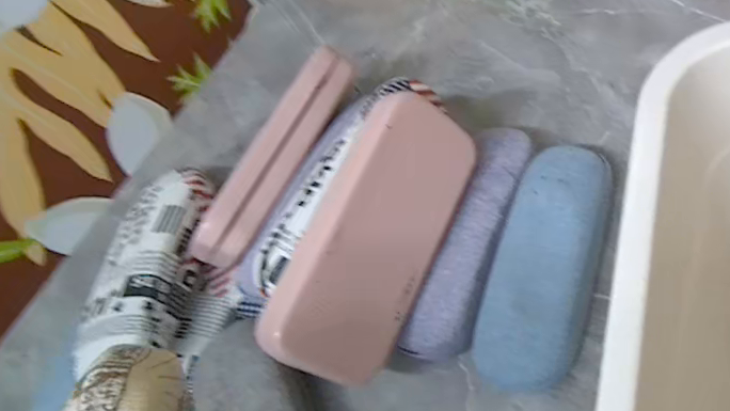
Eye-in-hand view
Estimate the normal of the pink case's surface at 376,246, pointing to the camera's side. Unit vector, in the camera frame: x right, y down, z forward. x=0.50, y=0.02, z=-0.87
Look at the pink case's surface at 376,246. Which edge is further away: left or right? the right edge
